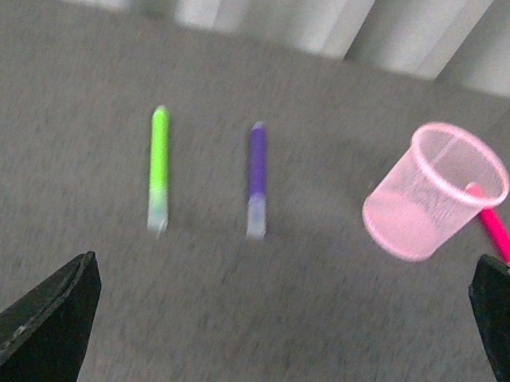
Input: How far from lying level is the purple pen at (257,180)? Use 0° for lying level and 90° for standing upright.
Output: 2°
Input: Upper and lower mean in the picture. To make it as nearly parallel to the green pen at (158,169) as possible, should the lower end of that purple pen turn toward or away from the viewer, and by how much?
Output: Turn it 2° away from the viewer
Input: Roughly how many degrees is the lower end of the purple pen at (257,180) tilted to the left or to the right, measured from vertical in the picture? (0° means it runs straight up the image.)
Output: 1° to the left
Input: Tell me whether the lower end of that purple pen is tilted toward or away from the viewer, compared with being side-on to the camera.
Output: Toward the viewer
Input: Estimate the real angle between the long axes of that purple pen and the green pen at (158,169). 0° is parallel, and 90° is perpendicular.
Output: 8°
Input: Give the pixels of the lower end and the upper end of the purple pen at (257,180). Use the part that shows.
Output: (256,238) and (258,122)
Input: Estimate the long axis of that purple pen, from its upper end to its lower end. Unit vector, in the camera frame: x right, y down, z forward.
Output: x=-0.02, y=0.77, z=-0.64
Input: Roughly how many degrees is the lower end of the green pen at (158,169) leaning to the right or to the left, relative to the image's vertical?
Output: 2° to the left
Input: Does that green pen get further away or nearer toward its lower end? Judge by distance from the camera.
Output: Nearer
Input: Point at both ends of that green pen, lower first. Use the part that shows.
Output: (156,232) and (160,106)
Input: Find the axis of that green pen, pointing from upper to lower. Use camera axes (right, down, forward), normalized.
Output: x=0.11, y=0.78, z=-0.61
